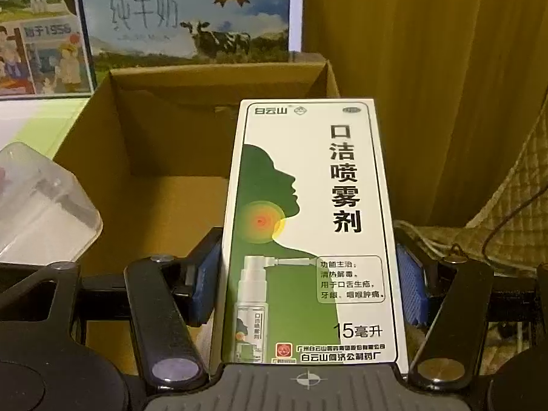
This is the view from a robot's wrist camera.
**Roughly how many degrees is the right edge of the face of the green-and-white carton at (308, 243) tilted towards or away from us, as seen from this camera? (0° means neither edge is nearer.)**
0 deg

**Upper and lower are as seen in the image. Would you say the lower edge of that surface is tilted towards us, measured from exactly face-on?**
Yep

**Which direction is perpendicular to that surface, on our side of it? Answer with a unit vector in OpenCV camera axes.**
[-0.06, -0.57, -0.82]

